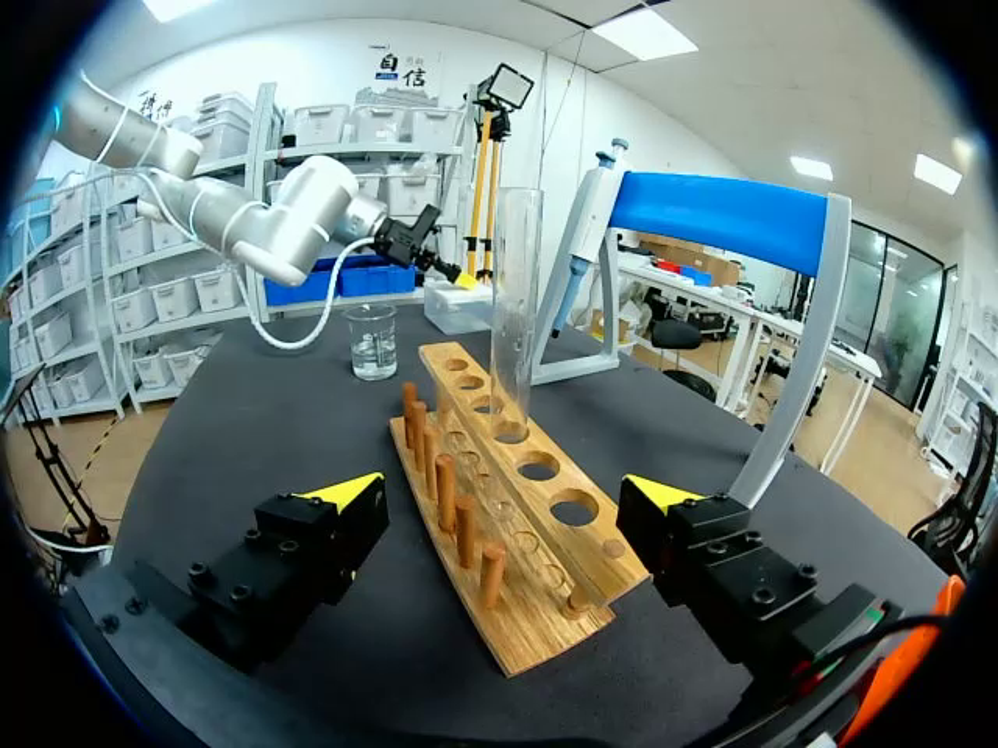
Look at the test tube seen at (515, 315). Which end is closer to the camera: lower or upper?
The upper end
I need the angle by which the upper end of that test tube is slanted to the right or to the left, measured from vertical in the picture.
1 degree to the right
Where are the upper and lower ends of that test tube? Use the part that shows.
(517, 188) and (513, 443)
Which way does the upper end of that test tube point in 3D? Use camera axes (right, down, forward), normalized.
x=0.00, y=-0.90, z=-0.44
